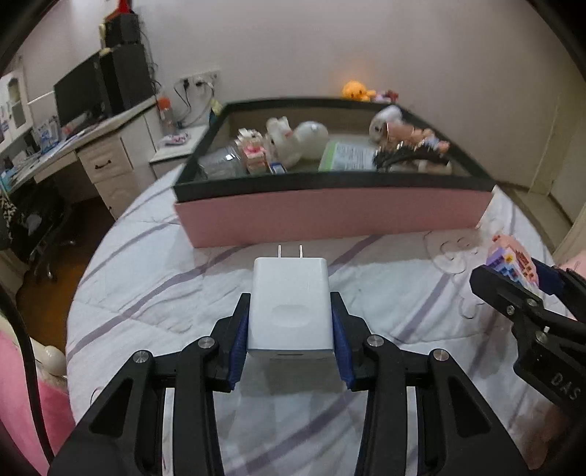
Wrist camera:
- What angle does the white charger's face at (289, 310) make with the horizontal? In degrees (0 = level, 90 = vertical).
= 6°
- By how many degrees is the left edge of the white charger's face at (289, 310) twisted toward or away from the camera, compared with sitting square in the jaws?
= toward the camera by 2°
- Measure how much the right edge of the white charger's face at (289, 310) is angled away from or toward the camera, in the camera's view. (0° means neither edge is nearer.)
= away from the camera by 4°
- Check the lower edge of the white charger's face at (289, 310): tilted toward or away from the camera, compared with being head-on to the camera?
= toward the camera
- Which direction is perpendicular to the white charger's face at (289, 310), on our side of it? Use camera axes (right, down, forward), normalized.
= [0.07, -0.63, -0.77]
